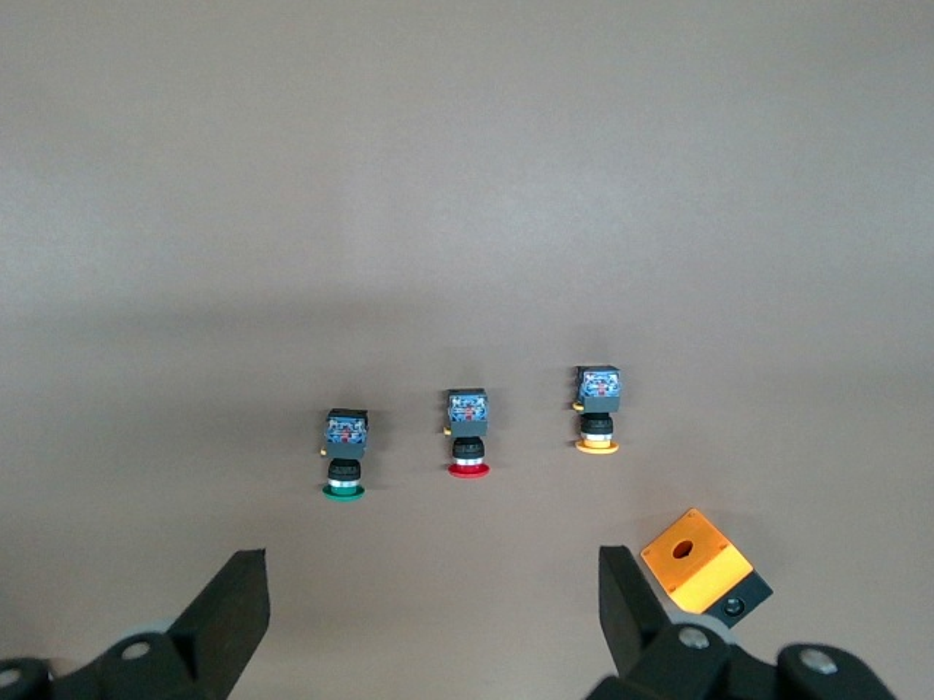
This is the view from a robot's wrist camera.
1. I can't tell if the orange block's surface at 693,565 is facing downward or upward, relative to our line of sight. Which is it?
up
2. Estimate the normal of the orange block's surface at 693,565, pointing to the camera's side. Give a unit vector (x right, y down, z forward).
x=-0.67, y=-0.73, z=-0.16
